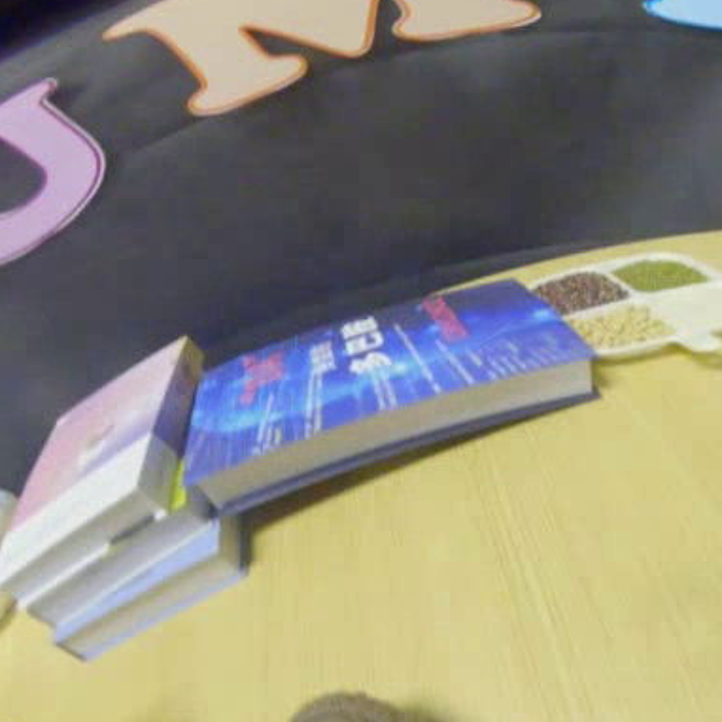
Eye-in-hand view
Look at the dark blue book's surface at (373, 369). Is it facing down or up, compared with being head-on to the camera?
up
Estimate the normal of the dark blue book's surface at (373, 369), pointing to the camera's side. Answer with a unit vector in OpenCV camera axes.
(-0.32, -0.84, -0.44)
